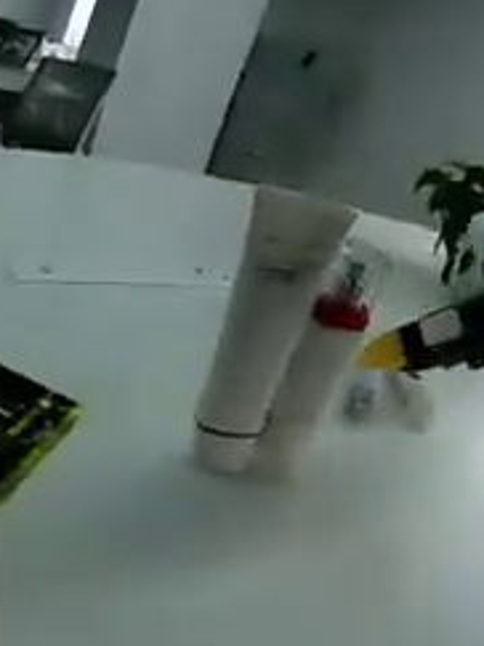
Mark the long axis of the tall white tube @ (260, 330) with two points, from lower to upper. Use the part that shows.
(211, 468) and (309, 193)
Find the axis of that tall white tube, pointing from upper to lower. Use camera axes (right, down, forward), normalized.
x=-0.30, y=0.88, z=0.37
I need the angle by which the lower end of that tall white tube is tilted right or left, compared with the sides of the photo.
20 degrees left
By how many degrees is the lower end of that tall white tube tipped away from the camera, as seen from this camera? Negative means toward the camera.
23
